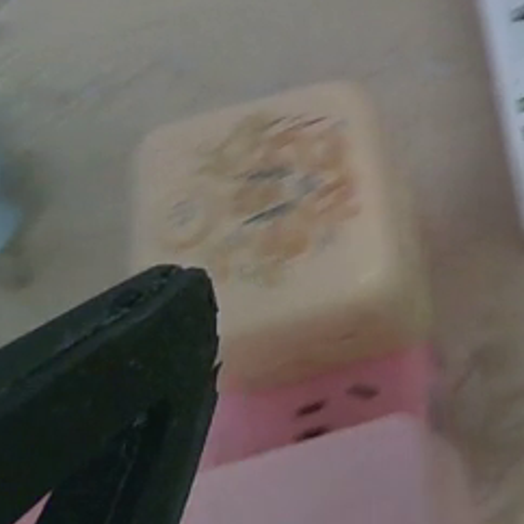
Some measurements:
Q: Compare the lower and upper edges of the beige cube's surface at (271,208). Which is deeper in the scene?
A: The upper edge.
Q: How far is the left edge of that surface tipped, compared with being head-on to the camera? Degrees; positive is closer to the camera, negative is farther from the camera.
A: -19
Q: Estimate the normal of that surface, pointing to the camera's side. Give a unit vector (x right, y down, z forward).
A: [-0.32, -0.30, -0.90]
